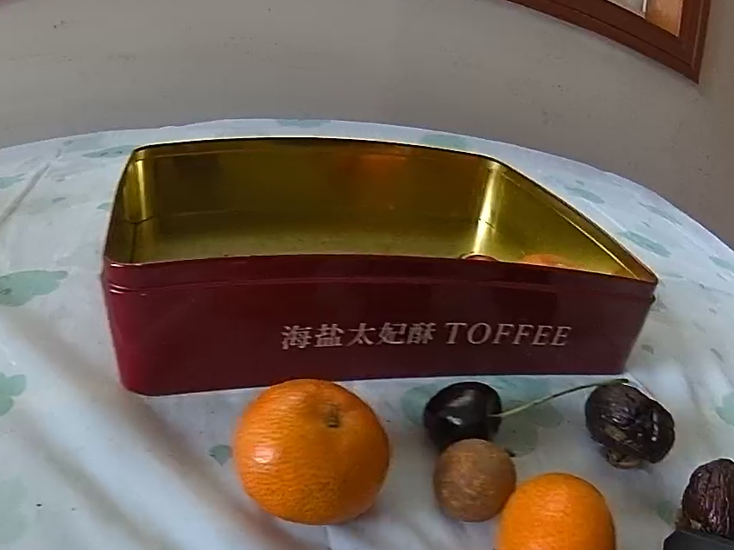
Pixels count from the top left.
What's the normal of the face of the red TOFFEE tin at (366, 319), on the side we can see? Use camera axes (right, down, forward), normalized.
(0.29, 0.44, -0.85)
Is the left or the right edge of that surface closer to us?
left
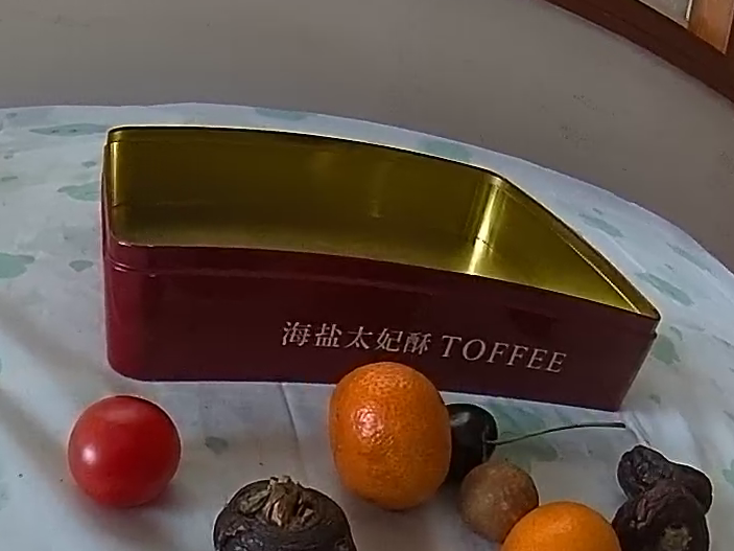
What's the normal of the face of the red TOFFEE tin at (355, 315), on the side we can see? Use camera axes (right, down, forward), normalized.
(0.29, 0.44, -0.85)
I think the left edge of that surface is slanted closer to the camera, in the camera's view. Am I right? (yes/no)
yes
